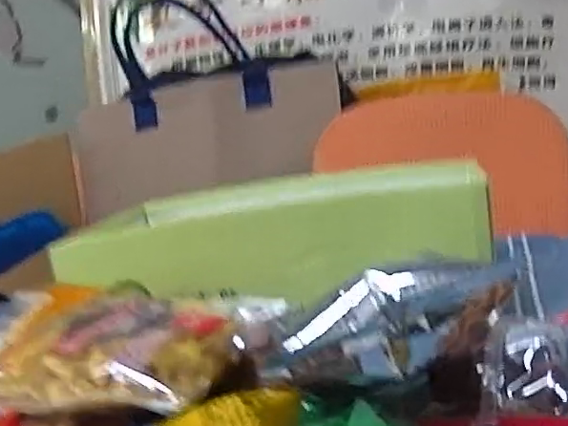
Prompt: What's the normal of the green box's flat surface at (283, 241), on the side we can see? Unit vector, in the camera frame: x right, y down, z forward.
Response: x=-0.23, y=0.15, z=-0.96

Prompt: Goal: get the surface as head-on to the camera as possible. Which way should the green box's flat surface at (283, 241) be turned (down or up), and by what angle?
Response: turn it 11° up

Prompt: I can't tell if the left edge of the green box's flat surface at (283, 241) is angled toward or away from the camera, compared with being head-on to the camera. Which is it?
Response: away from the camera

